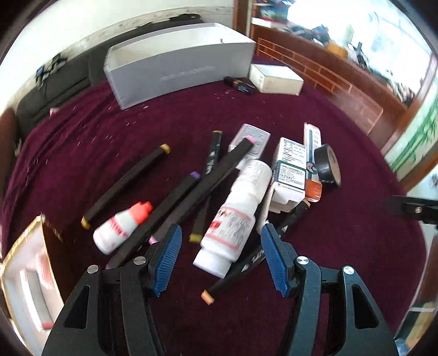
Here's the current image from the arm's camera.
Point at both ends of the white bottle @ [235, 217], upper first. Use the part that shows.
[260, 160] and [208, 272]
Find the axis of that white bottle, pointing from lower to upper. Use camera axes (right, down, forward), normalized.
[0.43, -0.75, 0.49]
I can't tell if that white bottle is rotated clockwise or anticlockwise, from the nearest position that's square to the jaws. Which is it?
clockwise
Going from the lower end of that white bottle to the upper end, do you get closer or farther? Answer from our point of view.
farther
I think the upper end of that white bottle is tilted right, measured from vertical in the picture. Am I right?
yes
